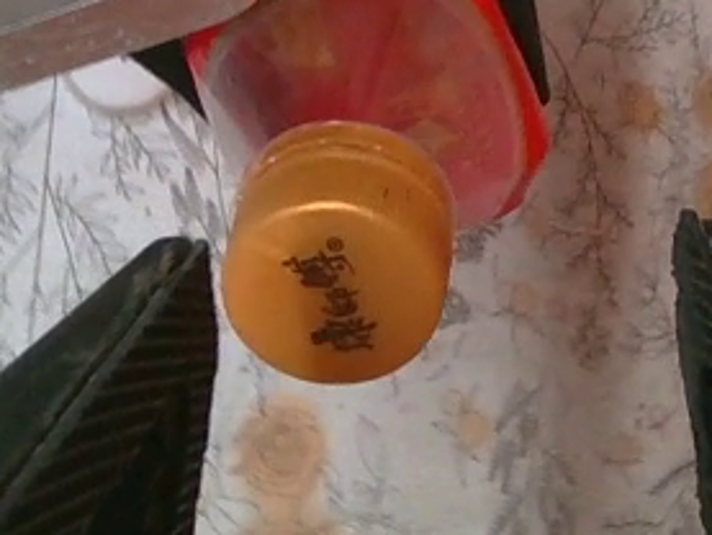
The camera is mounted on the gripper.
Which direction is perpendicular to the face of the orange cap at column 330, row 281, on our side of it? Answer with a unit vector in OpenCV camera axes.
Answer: [-0.03, 0.53, -0.84]
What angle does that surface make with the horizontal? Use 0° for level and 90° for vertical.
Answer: 36 degrees
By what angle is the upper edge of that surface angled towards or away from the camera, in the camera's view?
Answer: 33 degrees towards
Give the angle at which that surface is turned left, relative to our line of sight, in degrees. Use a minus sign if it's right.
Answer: 4
